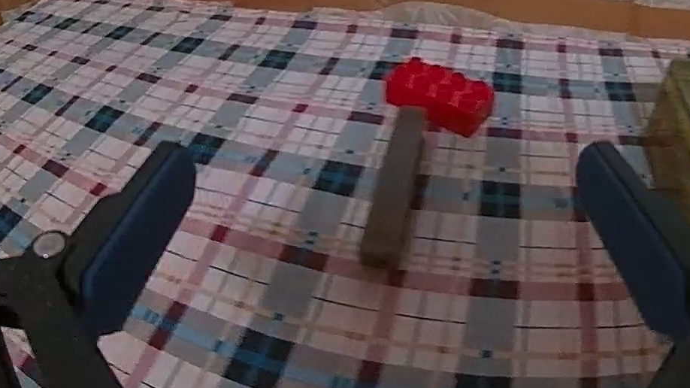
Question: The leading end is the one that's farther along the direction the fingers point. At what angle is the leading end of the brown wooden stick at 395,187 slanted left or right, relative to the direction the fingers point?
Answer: 11 degrees right

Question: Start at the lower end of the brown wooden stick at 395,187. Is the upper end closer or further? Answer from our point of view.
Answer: further

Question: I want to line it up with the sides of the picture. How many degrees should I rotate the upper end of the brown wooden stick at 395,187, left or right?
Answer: turn it 12 degrees left

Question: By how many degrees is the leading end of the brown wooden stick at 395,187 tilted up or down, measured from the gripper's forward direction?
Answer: 12 degrees up

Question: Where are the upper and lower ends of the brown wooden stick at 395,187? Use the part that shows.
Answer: 412,106 and 377,267

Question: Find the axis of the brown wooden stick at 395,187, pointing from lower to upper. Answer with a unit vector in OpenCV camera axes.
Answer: [0.24, -0.75, 0.62]

